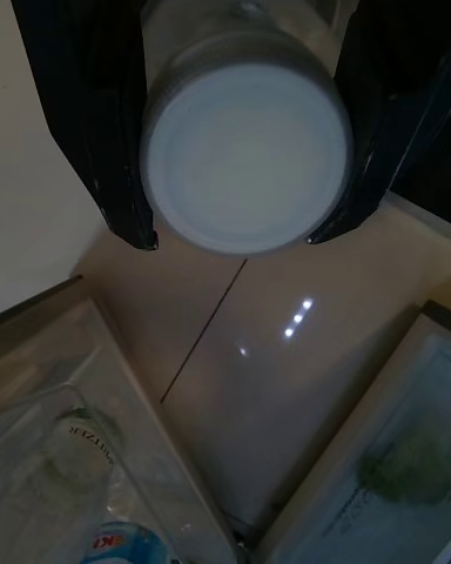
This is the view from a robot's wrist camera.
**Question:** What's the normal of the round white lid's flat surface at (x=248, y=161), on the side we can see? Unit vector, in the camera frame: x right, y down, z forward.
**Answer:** (0.09, 0.60, -0.79)

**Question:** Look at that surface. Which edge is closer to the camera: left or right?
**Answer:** Left

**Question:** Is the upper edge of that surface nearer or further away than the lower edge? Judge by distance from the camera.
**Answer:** Nearer

